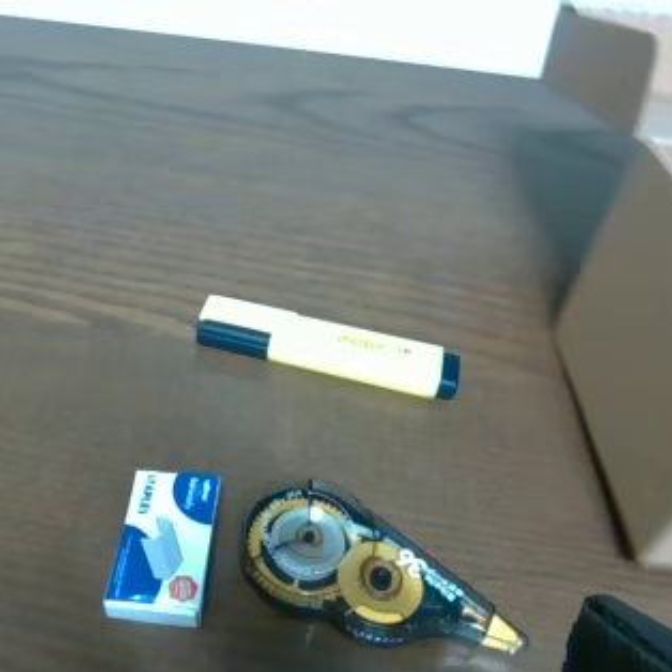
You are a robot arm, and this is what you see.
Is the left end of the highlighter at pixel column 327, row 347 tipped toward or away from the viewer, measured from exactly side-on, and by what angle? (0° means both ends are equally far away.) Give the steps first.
Ends: left column 199, row 317; right column 459, row 378
Axis, right to left (right, down, forward): [-0.97, -0.23, 0.02]
Result: 1 degree away
